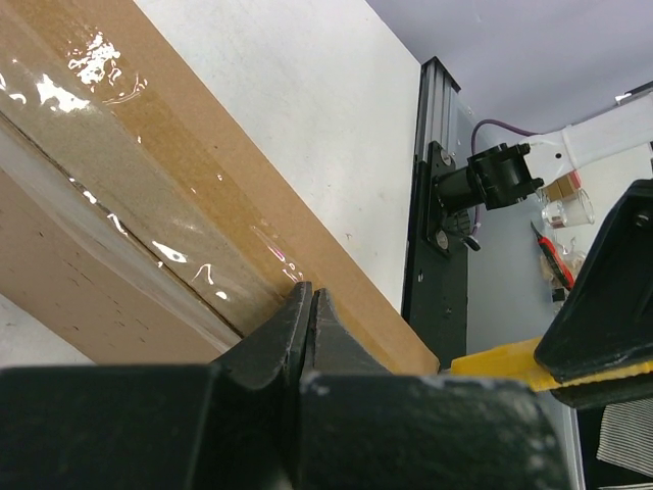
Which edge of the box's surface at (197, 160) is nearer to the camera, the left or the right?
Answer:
Left.
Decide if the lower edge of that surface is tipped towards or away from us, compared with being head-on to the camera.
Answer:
Towards.
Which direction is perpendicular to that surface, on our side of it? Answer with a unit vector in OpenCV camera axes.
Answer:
x=0.69, y=-0.29, z=-0.66
